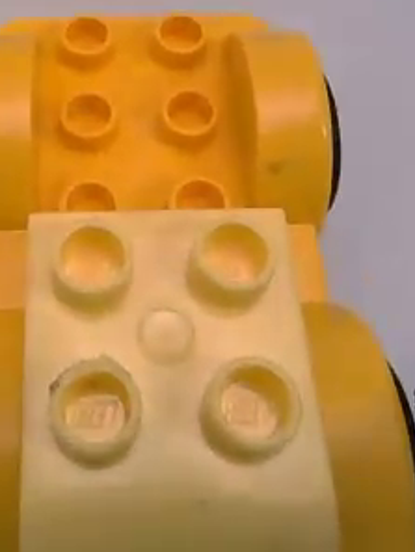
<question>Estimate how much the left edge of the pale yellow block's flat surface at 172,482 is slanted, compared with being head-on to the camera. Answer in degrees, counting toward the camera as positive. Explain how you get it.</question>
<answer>Normal (right, down, forward): [0.16, -0.35, -0.92]
Result: 7</answer>
